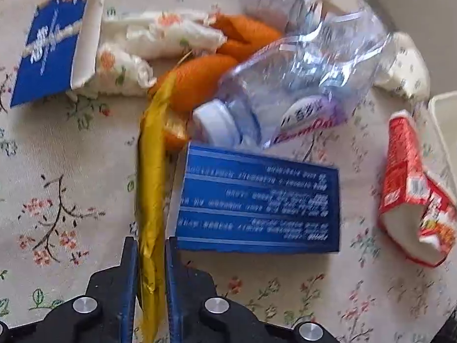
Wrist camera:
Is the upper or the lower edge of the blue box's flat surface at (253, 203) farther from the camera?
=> Upper.
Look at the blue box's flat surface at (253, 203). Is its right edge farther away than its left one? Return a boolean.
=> True
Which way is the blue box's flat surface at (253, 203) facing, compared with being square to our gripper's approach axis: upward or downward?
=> Up.
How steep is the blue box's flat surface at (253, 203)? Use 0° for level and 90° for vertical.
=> 4°.
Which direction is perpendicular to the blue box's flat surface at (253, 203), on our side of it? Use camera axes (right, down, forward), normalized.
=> (0.33, -0.25, -0.91)
